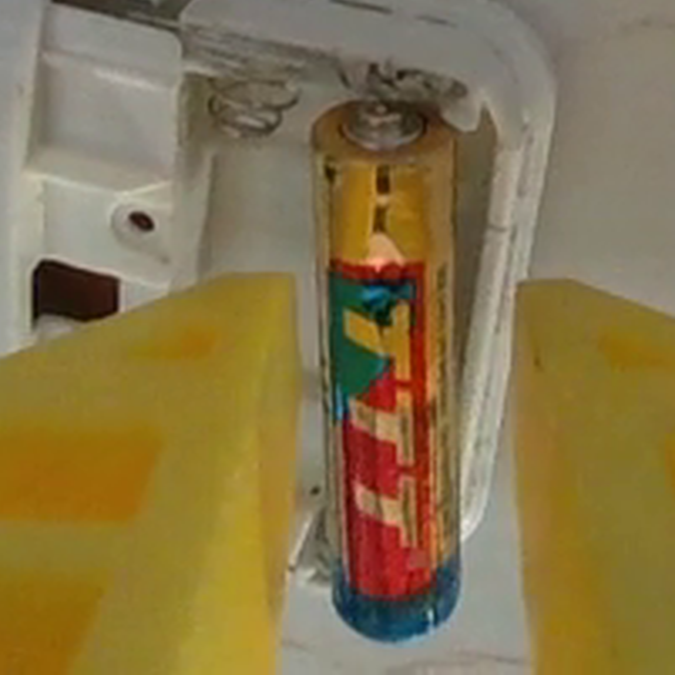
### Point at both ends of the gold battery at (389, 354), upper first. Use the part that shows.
(385, 101) and (394, 639)

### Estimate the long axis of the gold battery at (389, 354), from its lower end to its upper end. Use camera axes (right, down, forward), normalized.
(-0.03, -0.80, -0.59)

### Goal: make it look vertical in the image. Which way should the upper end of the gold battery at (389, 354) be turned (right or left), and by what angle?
turn it right by 1°

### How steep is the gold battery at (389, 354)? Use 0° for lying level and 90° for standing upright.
2°

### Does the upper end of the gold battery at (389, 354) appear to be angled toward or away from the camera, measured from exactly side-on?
toward

